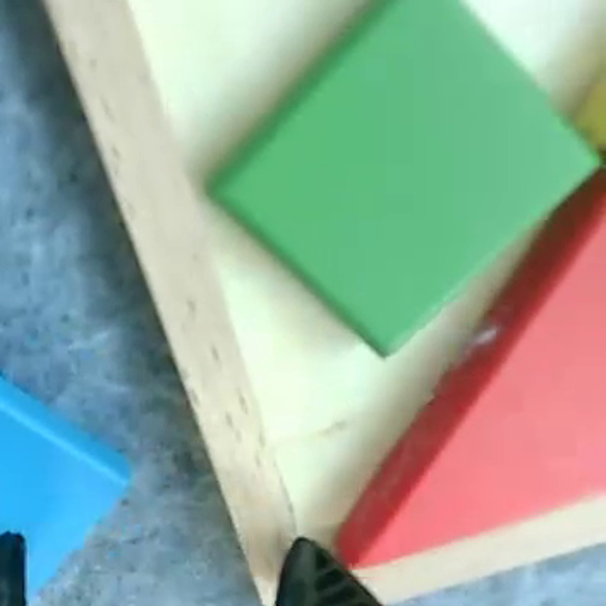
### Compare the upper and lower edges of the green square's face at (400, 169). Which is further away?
lower

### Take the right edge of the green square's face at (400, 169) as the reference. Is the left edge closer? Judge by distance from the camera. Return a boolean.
true

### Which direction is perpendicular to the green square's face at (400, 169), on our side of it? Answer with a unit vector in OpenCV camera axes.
[0.23, 0.31, -0.92]

